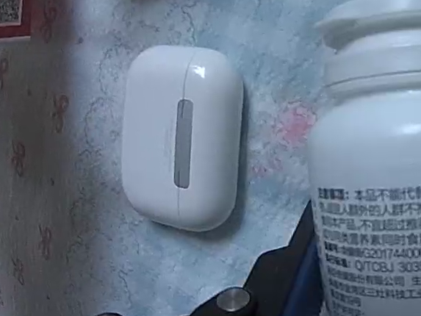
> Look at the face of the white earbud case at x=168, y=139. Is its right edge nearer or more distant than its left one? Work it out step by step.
Normal (right, down, forward): [-0.53, 0.12, -0.84]
Result: nearer
